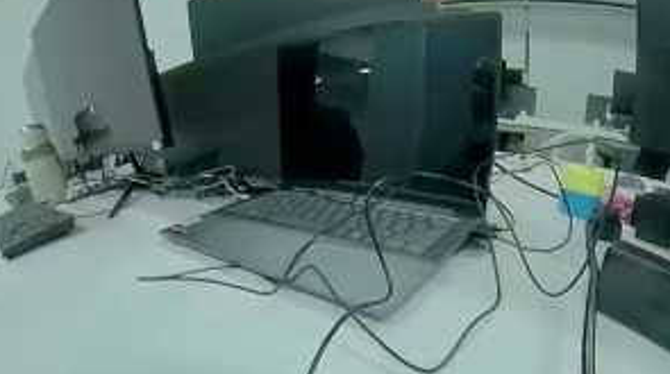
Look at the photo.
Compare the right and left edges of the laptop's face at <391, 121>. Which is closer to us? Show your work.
Normal (right, down, forward): (-0.61, 0.15, -0.78)
Result: right
